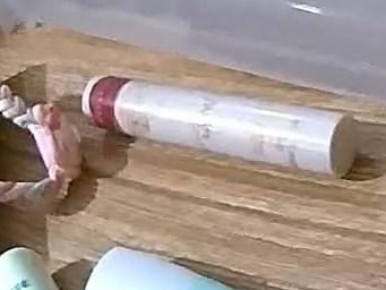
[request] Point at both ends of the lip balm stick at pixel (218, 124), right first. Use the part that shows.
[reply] (356, 151) and (83, 95)
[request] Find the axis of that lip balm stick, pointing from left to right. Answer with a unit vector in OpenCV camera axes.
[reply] [0.77, 0.17, -0.61]
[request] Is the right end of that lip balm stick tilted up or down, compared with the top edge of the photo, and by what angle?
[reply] down by 11 degrees
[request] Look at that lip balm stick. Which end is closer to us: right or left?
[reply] right
